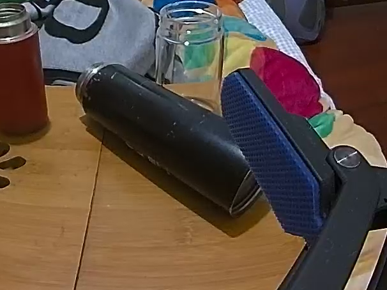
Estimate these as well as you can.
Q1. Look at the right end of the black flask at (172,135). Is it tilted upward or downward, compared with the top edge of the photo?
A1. downward

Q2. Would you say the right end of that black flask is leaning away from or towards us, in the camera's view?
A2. towards us

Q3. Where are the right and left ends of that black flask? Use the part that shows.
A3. (260,195) and (84,71)

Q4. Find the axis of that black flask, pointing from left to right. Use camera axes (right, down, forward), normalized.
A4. [0.71, 0.51, -0.49]

